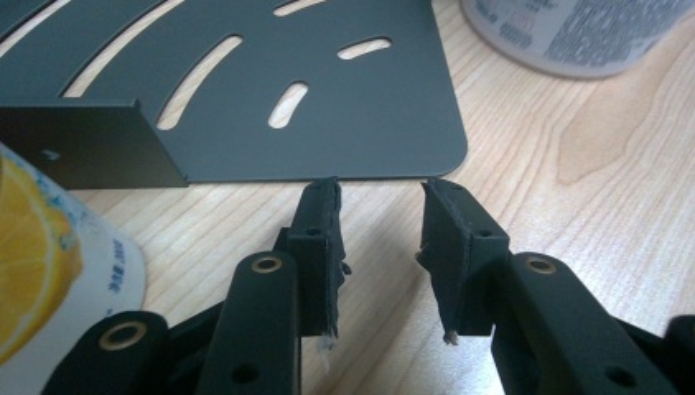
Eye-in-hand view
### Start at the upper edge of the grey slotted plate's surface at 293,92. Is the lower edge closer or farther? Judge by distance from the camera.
Closer

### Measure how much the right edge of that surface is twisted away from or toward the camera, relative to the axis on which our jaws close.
2° away

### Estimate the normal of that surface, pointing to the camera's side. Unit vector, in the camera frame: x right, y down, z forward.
(0.03, -0.47, -0.88)

